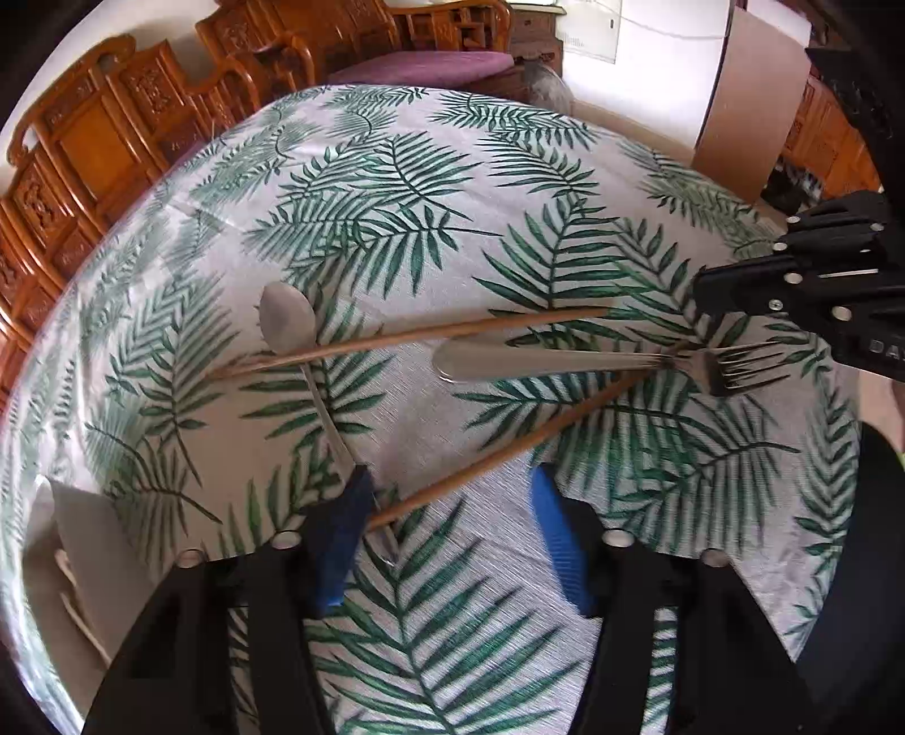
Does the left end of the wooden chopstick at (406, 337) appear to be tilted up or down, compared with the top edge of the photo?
down

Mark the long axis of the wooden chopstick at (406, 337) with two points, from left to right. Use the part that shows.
(208, 376) and (607, 310)

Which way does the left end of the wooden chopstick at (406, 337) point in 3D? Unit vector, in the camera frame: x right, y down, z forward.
x=-0.99, y=0.15, z=0.00

